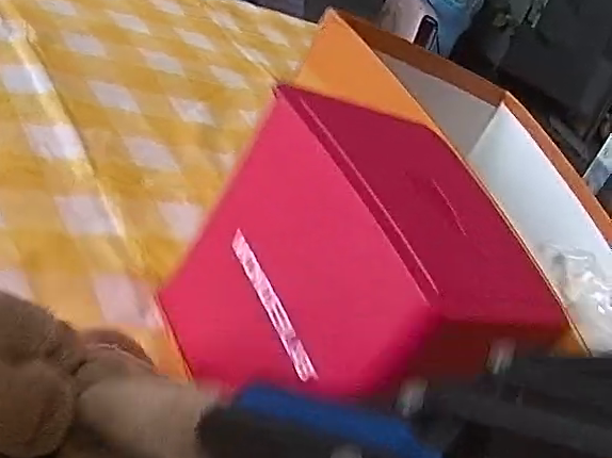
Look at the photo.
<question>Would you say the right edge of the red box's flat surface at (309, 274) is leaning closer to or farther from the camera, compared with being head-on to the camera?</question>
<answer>Closer.</answer>
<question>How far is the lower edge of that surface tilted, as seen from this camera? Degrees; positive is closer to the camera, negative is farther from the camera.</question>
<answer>3</answer>
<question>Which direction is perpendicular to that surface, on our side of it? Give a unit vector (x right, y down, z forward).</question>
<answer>[-0.67, -0.06, -0.74]</answer>
